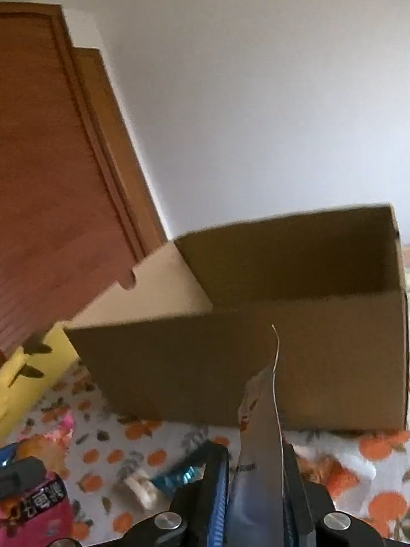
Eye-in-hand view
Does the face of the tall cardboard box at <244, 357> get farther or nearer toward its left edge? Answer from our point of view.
farther
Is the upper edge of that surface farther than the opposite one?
no
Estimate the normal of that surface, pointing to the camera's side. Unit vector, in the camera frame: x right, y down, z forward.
x=-0.39, y=0.47, z=-0.79
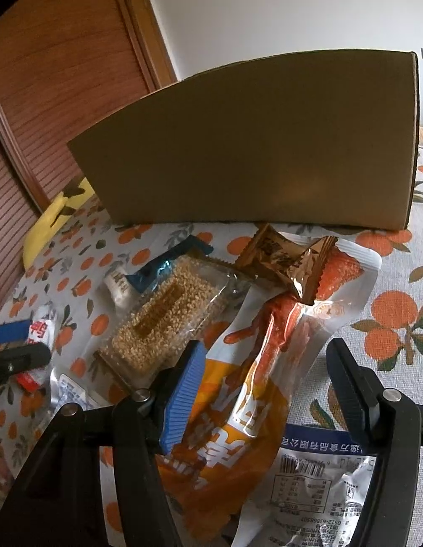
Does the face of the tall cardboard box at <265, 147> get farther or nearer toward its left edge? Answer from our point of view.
farther
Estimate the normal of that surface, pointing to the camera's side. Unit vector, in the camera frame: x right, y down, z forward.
x=-0.40, y=0.78, z=-0.49
